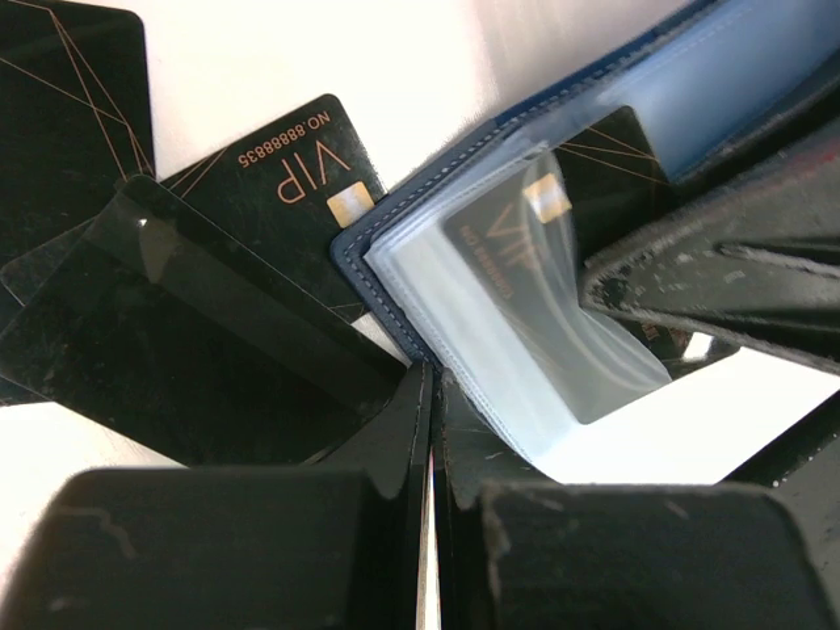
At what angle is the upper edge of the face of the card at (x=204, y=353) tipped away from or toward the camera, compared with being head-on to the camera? toward the camera by 15 degrees
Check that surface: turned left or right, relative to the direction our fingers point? right
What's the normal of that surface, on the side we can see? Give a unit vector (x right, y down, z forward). (0.37, 0.19, -0.91)
